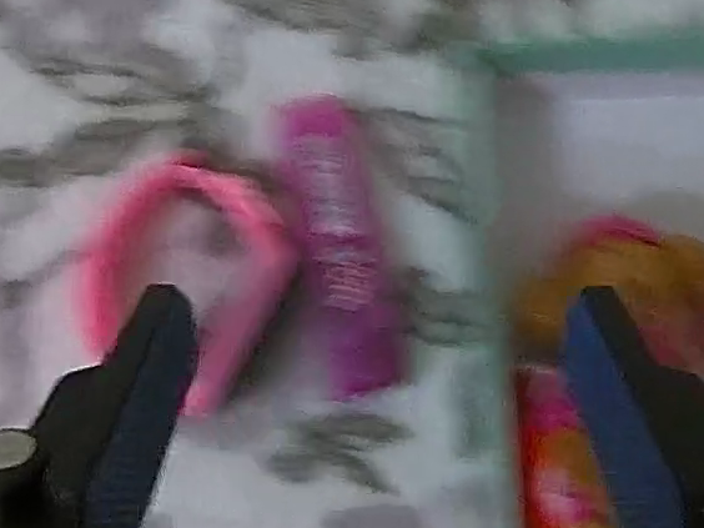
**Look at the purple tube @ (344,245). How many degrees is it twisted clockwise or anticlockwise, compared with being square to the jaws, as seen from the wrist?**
Anticlockwise by 16°

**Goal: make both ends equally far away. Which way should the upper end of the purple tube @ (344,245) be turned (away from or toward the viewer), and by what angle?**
Turn it toward the viewer by 11°

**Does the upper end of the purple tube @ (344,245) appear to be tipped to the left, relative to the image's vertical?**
Yes

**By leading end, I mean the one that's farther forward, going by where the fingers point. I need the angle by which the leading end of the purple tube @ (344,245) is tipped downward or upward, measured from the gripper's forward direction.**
Upward by 54°

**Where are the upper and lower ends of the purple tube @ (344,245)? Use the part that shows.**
(311,96) and (379,394)

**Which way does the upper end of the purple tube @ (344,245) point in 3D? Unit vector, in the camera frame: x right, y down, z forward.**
x=-0.22, y=-0.96, z=0.16

